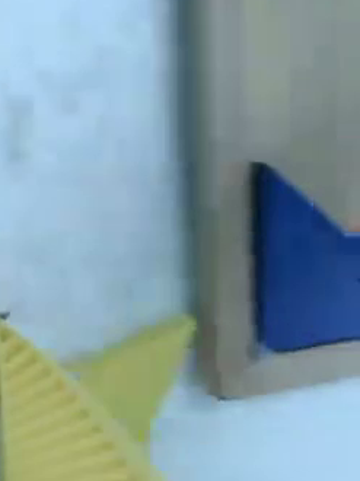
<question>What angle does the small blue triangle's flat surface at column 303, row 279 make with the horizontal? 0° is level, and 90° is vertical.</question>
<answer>1°</answer>
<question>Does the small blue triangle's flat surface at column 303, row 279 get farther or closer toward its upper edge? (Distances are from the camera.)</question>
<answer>closer</answer>
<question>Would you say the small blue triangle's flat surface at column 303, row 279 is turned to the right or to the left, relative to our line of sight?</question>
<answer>to the right</answer>
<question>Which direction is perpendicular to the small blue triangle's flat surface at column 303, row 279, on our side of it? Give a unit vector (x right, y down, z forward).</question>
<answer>(0.38, 0.17, -0.91)</answer>
